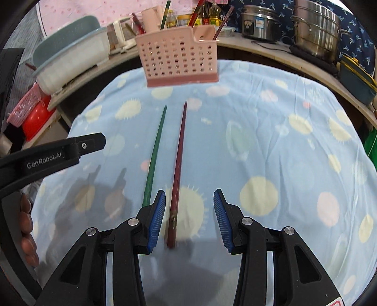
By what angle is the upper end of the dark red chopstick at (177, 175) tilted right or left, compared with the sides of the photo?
6 deg right
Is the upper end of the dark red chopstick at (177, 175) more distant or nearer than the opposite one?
More distant
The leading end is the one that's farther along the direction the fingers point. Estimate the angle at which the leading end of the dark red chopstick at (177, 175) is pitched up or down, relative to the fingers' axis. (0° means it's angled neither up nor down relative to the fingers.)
39 deg up
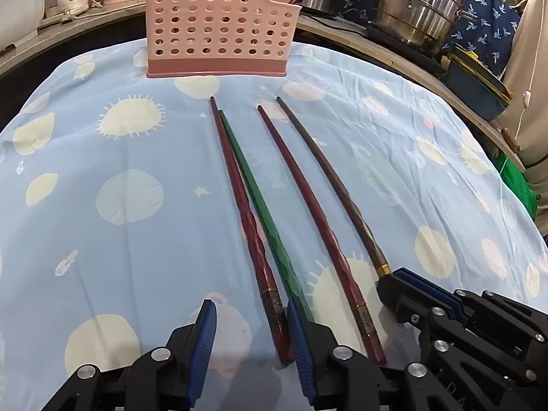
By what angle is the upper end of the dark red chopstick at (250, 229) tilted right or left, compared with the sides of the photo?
16 deg left
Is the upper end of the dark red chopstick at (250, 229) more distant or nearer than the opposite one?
More distant
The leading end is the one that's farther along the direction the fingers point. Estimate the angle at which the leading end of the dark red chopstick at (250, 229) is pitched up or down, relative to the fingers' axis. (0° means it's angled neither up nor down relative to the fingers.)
45 deg up
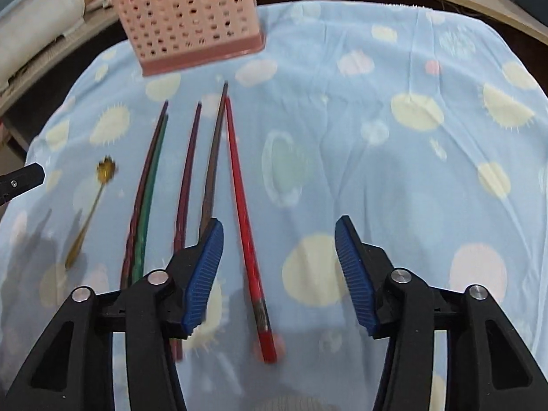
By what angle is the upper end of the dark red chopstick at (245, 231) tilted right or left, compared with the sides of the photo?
10 deg left
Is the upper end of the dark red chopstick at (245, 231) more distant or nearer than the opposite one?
More distant
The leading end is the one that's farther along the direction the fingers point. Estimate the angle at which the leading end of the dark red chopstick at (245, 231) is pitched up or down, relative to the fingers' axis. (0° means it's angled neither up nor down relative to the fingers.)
34 deg up
